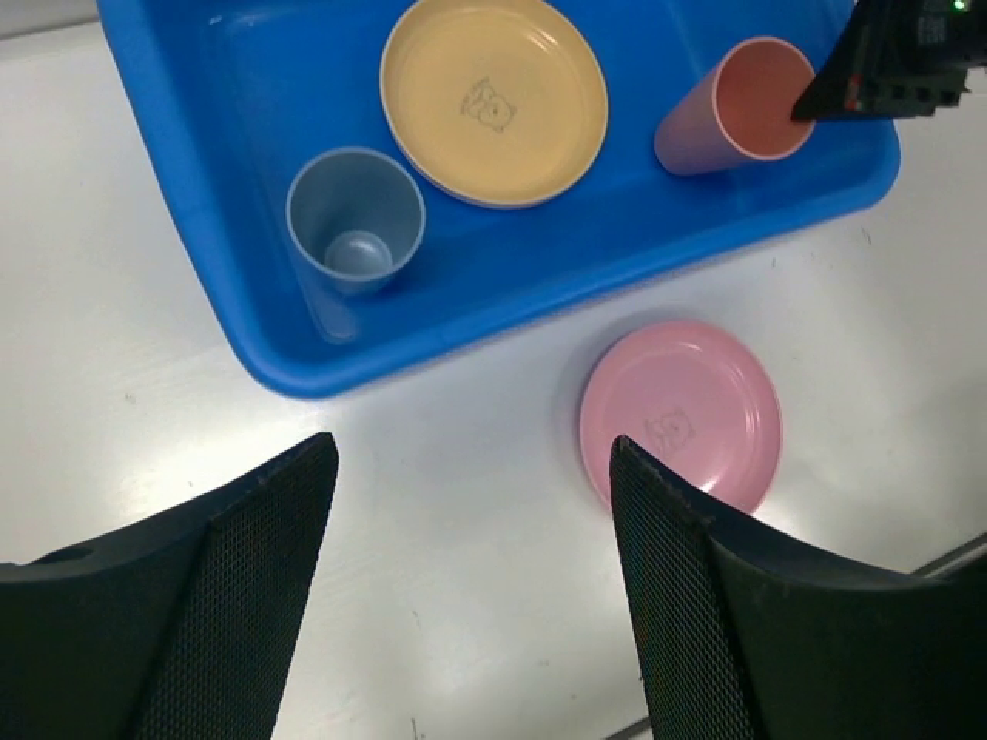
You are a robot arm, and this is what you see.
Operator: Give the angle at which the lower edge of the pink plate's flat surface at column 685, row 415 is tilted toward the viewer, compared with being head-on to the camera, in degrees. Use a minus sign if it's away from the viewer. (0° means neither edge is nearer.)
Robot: 0
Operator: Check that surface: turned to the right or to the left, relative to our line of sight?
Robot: to the right
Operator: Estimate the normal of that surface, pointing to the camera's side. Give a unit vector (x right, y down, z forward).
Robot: [0.19, -0.06, -0.98]
